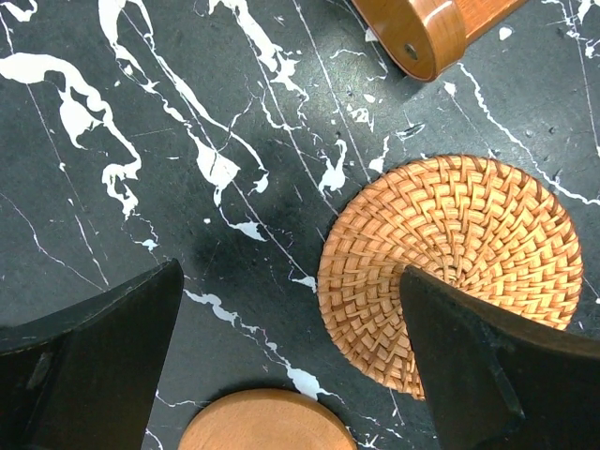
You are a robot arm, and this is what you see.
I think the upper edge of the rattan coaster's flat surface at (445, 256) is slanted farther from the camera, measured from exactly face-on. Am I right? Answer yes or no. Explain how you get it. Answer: Normal (right, down, forward): (-0.07, 0.17, -0.98)
Result: no
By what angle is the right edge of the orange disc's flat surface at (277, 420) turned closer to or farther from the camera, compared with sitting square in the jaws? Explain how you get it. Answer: Normal (right, down, forward): (-0.05, 0.27, -0.96)
Line between the fingertips: (1.00, 0.00, 0.01)
Result: closer to the camera by 3 degrees
